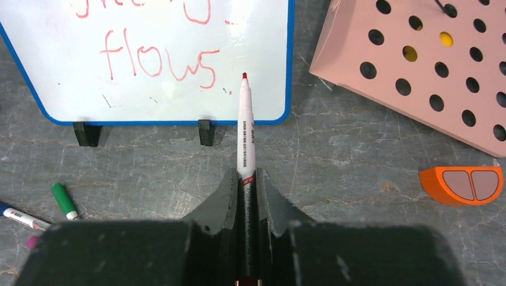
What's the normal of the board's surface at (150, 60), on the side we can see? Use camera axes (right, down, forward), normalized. [-0.06, 0.53, -0.85]
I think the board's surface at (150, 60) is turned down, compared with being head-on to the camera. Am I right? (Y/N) Y
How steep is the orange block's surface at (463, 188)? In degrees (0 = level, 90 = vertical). 1 degree
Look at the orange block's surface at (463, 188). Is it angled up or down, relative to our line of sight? up
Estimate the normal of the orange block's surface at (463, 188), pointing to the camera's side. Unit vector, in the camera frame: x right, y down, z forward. [-0.06, -0.27, -0.96]
